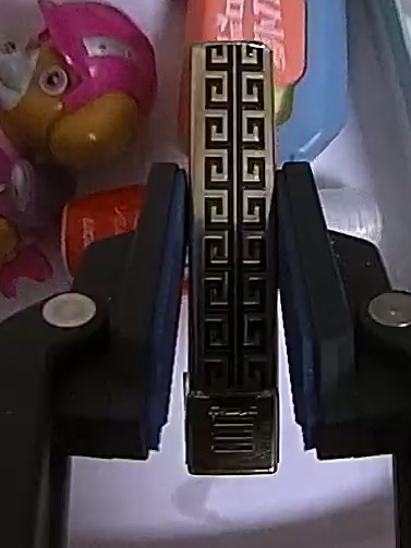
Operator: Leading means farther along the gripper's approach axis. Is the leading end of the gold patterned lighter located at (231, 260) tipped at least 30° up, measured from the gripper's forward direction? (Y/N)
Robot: Y
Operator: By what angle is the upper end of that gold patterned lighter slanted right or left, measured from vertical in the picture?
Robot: 1° left
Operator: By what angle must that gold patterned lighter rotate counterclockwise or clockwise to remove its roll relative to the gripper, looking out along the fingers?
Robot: turn it 1° clockwise
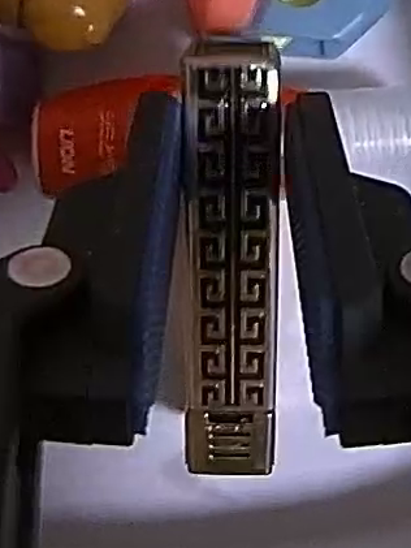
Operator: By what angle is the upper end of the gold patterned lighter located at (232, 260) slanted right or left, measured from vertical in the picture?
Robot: 1° right
